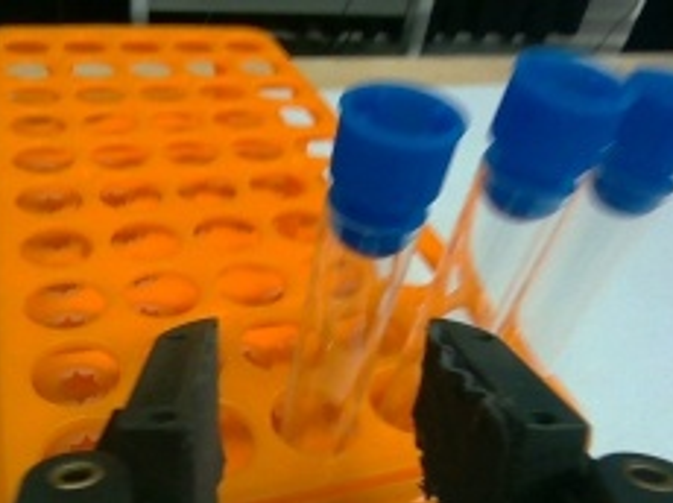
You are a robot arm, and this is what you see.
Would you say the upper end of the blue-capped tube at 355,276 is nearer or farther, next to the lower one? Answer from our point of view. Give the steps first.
Ends: upper 409,85; lower 305,451
Axis, lower to upper (right, down, forward): (0.18, -0.75, -0.63)
Result: Nearer

